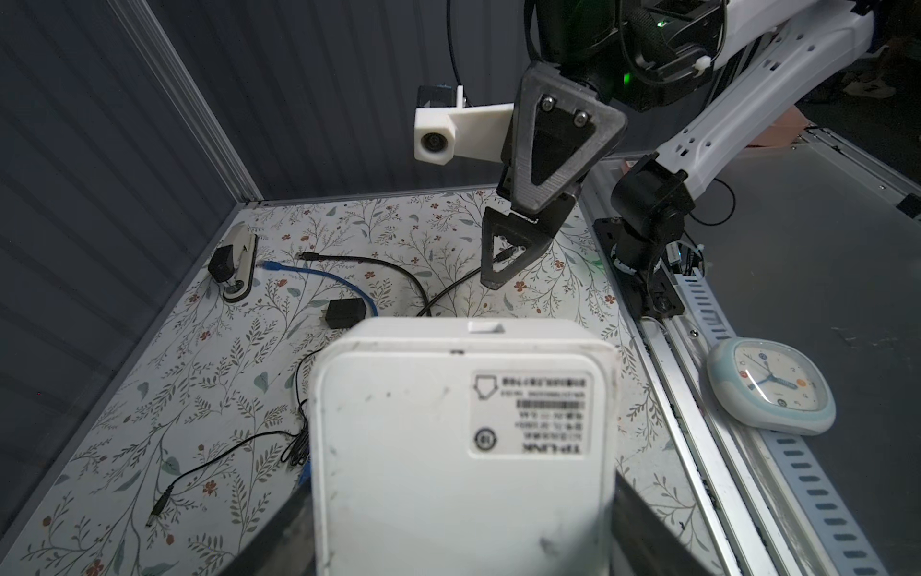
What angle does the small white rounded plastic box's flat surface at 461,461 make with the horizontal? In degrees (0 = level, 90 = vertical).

47°

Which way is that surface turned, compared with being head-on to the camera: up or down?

down

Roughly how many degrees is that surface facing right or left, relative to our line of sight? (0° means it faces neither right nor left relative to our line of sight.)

0°

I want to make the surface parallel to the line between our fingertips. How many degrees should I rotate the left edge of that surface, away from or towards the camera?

turn it 1° towards the camera

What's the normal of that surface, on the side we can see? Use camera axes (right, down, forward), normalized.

[0.00, 0.10, -1.00]

